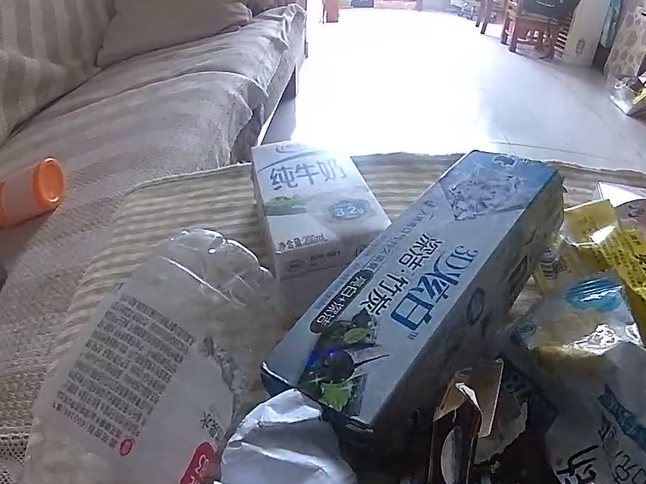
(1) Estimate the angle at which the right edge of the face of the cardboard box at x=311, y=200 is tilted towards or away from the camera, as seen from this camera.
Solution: 6° towards the camera
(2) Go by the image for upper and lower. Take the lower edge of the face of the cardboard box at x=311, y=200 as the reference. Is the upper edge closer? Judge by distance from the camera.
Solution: no
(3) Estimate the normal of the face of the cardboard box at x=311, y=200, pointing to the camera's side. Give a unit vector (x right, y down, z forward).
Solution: (-0.05, -0.80, -0.60)
